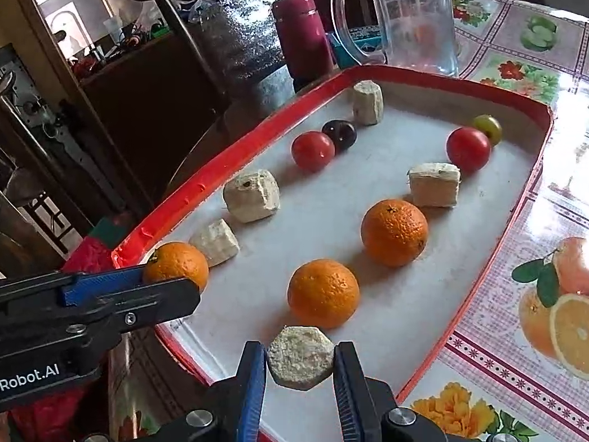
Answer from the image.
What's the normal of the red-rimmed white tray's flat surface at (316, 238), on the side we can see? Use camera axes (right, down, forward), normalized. (-0.27, -0.69, -0.67)
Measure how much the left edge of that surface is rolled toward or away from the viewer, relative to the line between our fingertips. away from the viewer by 16°
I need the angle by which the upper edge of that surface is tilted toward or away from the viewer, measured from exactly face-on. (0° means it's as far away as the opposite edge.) away from the viewer by 43°
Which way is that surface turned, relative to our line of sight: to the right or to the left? to the left
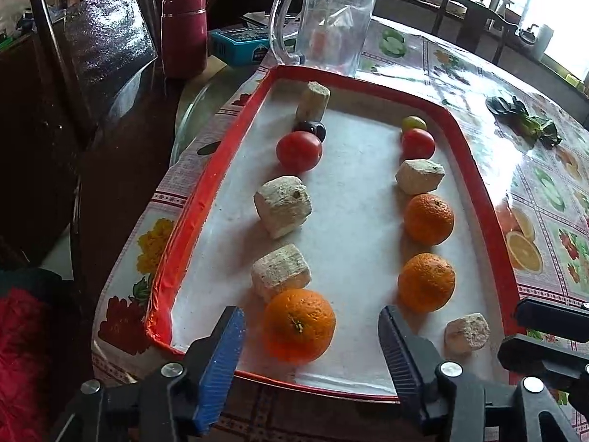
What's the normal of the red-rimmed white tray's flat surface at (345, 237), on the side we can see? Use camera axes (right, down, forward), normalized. (0.13, -0.62, -0.77)
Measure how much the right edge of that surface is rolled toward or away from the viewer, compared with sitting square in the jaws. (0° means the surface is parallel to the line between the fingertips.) away from the viewer by 9°
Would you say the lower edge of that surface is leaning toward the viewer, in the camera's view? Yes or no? yes
